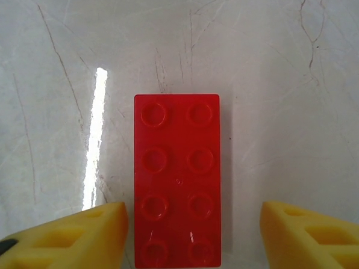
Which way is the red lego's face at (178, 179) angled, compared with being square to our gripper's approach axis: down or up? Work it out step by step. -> Normal (right, down, forward): (-0.01, 0.01, -1.00)
Fingers: (0.04, -0.48, 0.88)
Result: Up.
